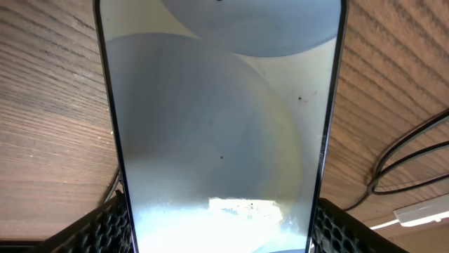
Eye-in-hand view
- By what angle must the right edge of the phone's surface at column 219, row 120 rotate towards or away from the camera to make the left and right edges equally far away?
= 0 degrees
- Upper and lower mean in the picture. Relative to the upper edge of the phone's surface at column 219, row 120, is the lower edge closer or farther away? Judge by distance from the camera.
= farther away
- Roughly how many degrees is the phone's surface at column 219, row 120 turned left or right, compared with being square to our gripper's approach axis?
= right by 1 degree
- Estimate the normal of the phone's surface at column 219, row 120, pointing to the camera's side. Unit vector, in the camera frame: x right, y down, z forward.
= (0.01, 0.30, -0.95)
